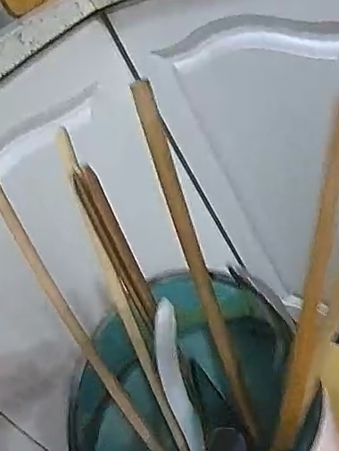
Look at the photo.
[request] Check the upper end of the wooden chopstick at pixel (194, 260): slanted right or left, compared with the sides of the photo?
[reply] left
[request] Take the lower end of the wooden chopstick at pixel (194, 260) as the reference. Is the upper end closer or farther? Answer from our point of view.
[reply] closer
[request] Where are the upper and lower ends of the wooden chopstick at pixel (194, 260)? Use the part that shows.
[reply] (140, 80) and (256, 438)
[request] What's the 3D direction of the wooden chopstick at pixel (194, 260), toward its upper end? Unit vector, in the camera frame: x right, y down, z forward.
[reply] (-0.31, -0.94, -0.10)
